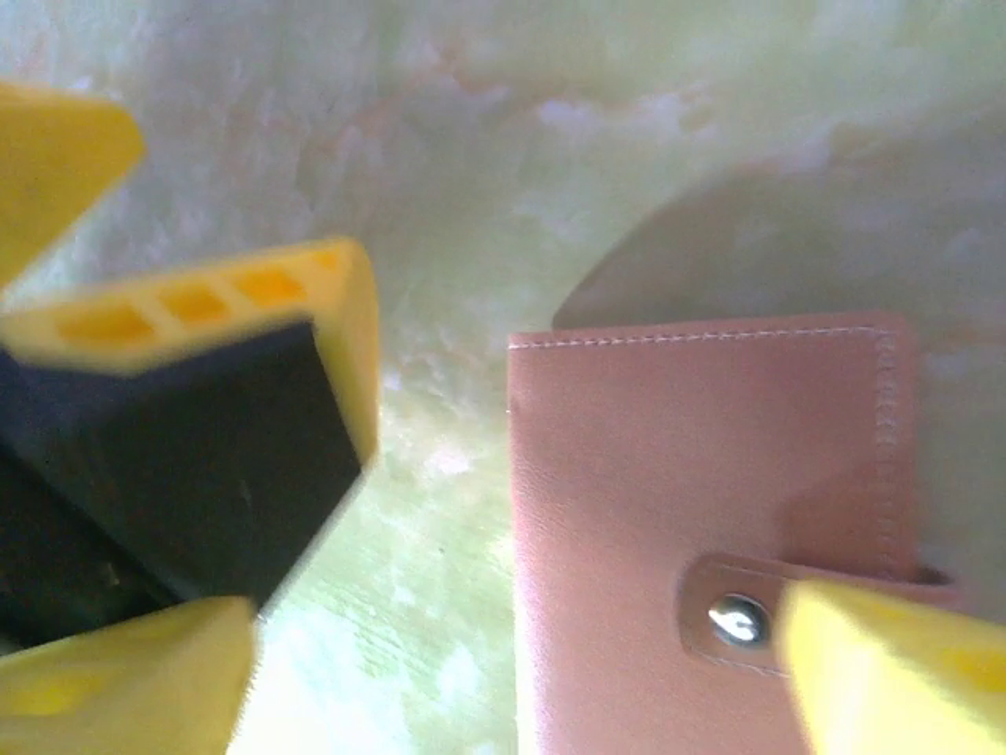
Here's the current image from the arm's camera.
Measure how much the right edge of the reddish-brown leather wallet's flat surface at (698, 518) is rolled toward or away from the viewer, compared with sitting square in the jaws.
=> Toward the viewer by 29°
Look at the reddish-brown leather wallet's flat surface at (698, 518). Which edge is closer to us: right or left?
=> The right edge
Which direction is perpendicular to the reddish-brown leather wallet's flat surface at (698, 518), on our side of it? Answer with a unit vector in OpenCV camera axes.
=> (-0.50, 0.02, -0.87)
